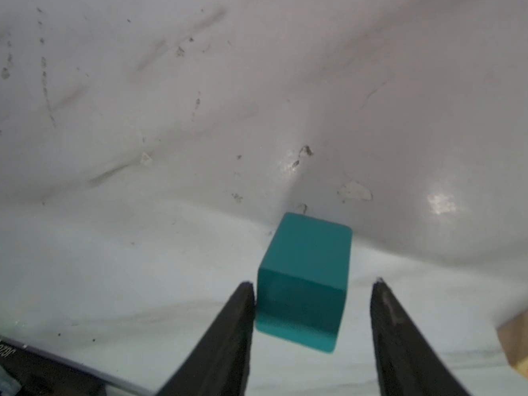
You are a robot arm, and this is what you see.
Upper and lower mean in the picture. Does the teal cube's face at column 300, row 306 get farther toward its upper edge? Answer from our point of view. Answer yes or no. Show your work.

Normal (right, down, forward): x=-0.31, y=0.27, z=-0.91
Result: No.

